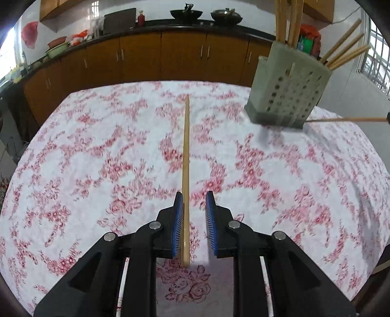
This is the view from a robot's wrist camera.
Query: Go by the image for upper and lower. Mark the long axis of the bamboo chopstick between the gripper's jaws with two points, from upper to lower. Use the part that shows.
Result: (187,95) and (186,267)
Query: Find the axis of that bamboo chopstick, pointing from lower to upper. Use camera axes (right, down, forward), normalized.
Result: [-0.03, -0.77, 0.63]
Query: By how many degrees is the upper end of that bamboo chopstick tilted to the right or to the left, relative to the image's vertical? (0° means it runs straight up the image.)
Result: 0 deg
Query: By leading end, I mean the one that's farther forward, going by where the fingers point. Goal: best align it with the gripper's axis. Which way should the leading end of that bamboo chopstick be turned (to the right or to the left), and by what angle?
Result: Turn it right by 1 deg
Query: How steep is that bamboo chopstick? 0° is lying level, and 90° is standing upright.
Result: 0 deg
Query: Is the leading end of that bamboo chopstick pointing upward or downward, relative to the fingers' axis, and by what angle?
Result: Up by 35 deg
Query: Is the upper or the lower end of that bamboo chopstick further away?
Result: Upper
